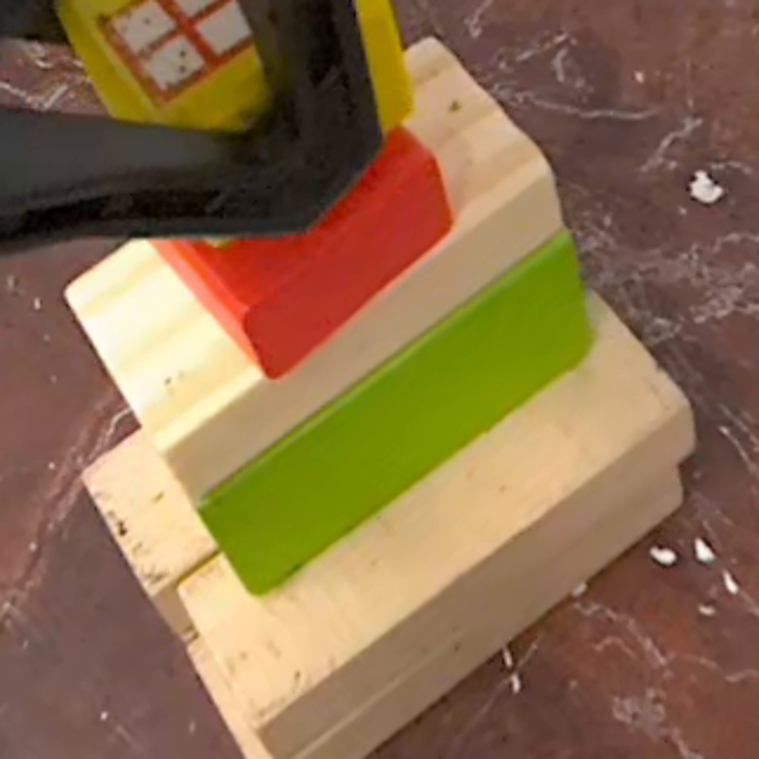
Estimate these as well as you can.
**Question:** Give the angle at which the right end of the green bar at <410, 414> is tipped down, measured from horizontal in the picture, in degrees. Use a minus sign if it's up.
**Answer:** -37

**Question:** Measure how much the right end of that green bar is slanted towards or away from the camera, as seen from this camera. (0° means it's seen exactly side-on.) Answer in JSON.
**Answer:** {"direction": "away", "degrees": 5}

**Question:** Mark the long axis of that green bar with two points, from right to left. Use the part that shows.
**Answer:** <591, 276> and <224, 555>

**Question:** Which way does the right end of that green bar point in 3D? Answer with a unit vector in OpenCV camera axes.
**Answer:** [0.82, -0.57, 0.09]

